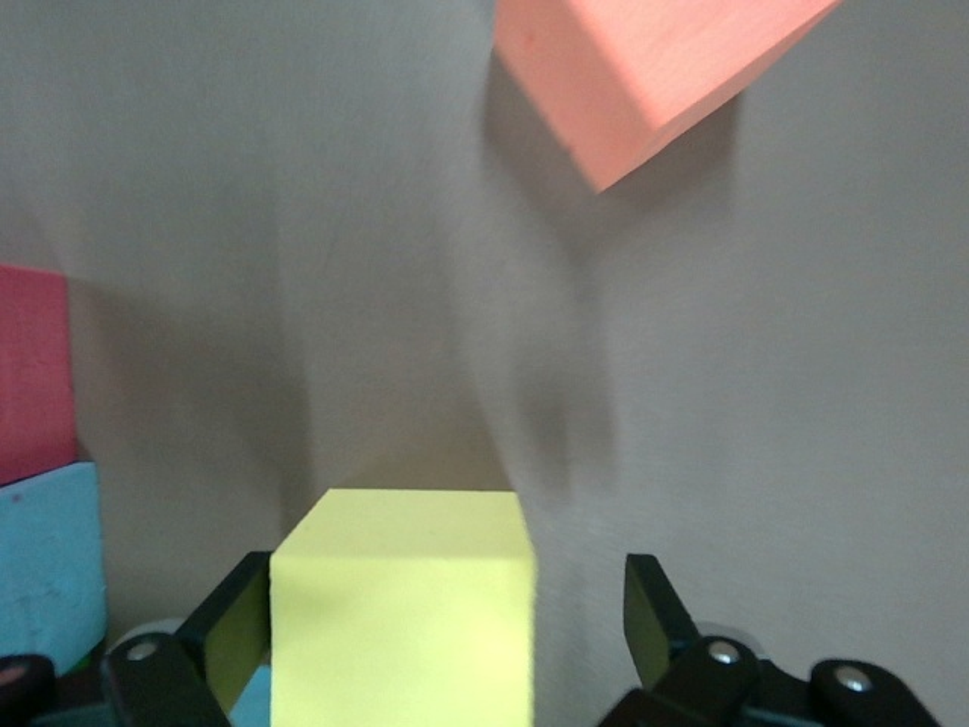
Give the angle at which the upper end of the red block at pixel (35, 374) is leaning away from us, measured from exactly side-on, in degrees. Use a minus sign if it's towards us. 0
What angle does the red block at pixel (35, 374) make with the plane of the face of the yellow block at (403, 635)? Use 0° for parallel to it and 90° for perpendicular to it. 1°
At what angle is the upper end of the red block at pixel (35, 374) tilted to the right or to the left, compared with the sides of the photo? To the left by 1°
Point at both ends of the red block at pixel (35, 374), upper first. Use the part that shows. (32, 268) and (38, 481)
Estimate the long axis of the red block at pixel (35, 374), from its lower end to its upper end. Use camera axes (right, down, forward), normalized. x=-0.02, y=-1.00, z=0.01
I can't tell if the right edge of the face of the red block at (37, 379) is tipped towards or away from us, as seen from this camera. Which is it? Away from us
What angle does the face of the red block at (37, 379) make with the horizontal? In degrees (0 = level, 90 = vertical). 90°
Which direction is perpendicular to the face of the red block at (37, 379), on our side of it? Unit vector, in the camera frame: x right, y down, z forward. x=1.00, y=-0.02, z=0.02
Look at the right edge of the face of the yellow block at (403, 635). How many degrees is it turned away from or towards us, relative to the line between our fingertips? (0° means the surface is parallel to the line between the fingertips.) Away from us by 2°
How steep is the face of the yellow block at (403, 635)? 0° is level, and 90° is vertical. 2°
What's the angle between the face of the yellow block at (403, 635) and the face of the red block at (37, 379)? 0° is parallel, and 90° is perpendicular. 90°
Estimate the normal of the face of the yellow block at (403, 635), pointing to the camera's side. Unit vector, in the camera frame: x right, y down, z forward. x=0.03, y=0.01, z=-1.00
